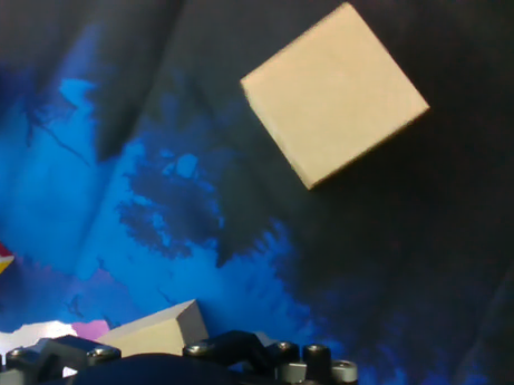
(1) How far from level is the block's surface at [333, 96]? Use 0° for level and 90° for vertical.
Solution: 0 deg
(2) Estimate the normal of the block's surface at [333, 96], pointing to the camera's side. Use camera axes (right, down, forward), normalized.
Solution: (-0.07, -0.04, -1.00)
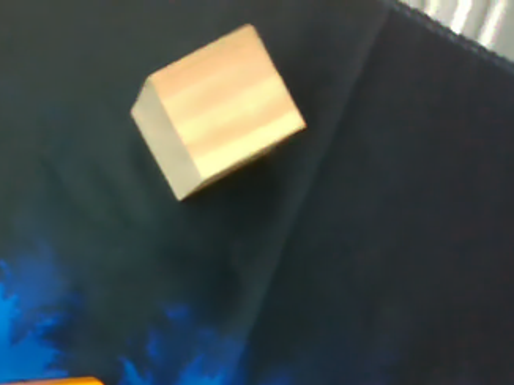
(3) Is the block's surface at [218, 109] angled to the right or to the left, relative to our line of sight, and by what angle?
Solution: 15 deg right
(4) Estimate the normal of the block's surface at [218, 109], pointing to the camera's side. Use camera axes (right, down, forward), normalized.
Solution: (0.31, -0.17, -0.94)
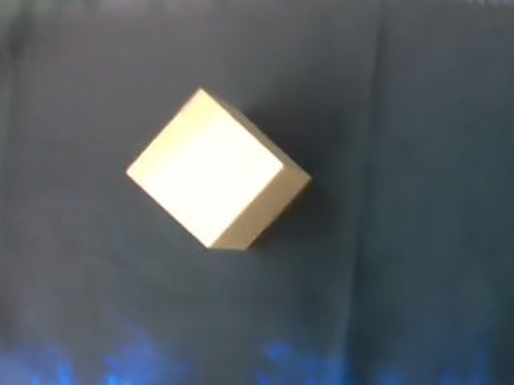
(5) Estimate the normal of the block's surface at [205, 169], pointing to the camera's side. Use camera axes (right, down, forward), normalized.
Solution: (-0.30, -0.08, -0.95)
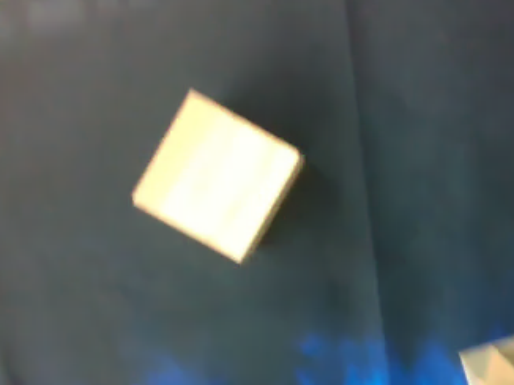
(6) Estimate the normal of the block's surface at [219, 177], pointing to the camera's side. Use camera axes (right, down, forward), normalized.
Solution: (-0.11, 0.02, -0.99)
